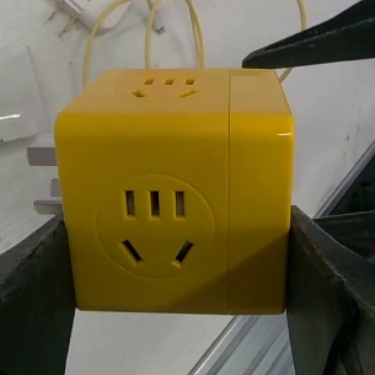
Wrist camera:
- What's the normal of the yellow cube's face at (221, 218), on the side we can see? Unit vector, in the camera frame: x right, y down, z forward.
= [-0.08, 0.43, -0.90]
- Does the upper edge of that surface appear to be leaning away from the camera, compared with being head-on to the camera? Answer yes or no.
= No
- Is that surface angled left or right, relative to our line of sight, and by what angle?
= Left by 1 degree
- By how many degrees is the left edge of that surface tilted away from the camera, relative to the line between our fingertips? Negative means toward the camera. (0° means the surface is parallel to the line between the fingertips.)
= 3
